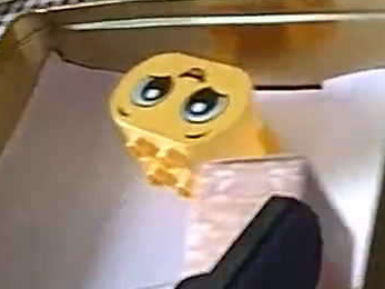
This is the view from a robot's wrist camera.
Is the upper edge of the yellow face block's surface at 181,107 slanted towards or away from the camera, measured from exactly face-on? Away
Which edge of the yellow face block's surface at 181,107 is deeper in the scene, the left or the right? Left
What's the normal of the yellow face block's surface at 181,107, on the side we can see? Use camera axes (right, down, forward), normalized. [-0.39, -0.63, -0.67]
